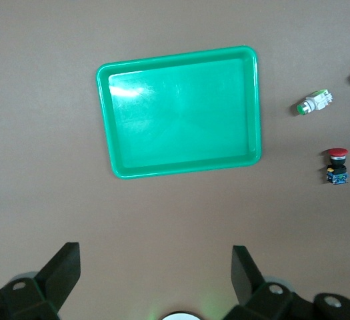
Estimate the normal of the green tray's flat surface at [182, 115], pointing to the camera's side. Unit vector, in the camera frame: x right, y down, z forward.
x=-0.01, y=0.23, z=-0.97
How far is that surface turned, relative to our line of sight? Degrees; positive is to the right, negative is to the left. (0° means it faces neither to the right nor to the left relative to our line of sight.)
1
